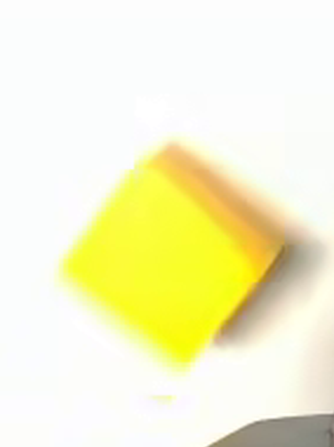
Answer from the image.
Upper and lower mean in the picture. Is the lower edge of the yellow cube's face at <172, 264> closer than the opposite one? no
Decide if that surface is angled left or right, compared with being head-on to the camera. left
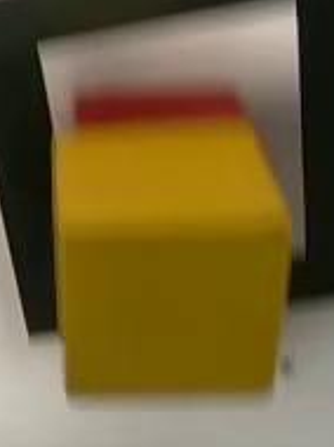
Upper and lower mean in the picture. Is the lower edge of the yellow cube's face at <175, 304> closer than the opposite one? no
